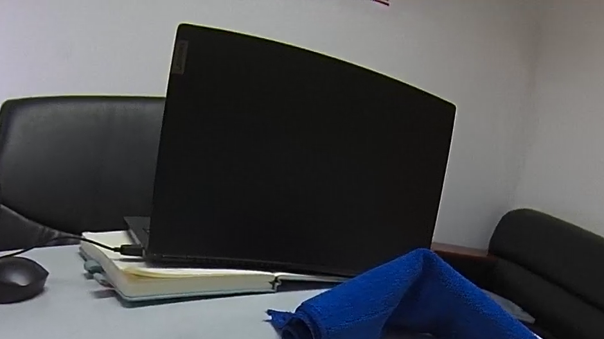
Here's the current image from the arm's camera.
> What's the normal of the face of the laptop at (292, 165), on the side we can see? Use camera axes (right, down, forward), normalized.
x=0.44, y=0.06, z=-0.89
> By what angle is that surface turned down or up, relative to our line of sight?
Down by 3°
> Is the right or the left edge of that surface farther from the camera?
The right edge
